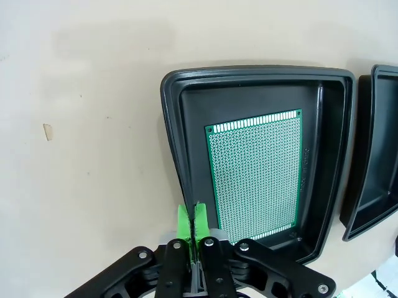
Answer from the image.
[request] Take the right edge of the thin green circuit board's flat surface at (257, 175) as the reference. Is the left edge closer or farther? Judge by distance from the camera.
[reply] closer
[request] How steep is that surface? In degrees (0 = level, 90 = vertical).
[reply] 1 degree
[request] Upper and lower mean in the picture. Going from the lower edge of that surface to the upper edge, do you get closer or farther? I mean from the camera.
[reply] closer
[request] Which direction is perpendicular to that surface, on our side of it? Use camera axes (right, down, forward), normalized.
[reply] (0.21, 0.33, -0.92)
